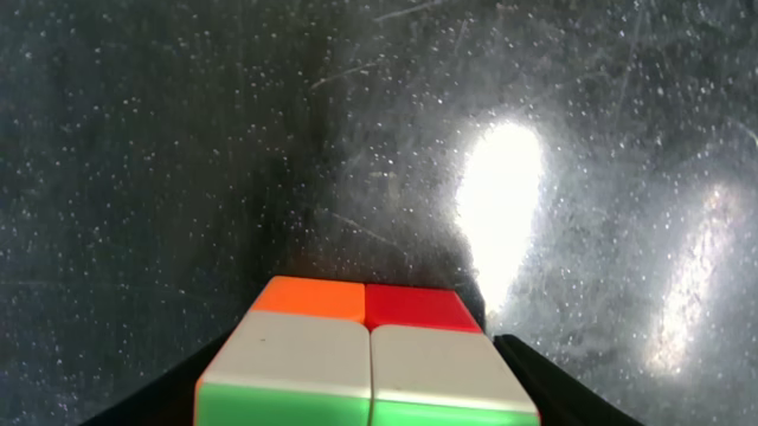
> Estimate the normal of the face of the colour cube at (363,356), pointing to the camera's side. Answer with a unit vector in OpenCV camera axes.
[0.12, -0.97, -0.20]
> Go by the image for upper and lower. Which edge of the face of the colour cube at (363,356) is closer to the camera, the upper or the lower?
lower
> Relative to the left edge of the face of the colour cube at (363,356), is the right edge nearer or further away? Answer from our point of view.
further away
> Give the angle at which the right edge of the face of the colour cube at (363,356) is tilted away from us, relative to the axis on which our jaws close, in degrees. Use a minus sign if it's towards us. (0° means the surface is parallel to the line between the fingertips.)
5
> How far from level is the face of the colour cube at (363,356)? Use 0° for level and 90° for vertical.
84 degrees
